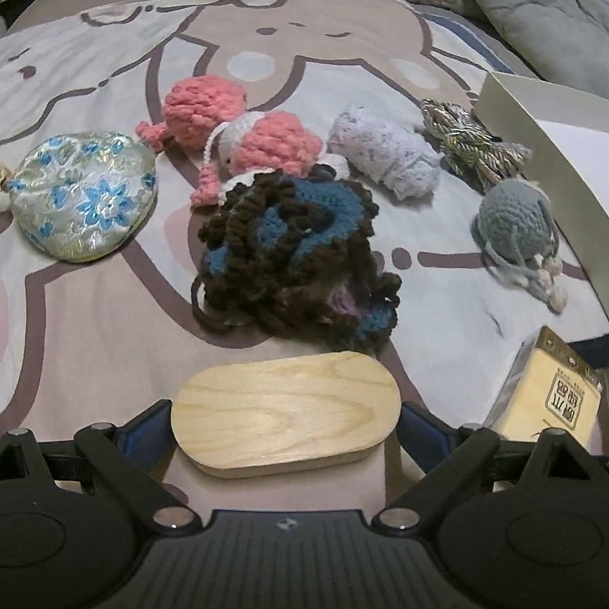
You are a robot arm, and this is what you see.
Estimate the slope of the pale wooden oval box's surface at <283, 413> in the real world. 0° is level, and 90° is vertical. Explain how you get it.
Normal (right, down, forward): x=0.08, y=-0.58, z=-0.81
Up: x=0.14, y=-0.48, z=-0.87
Result: 8°
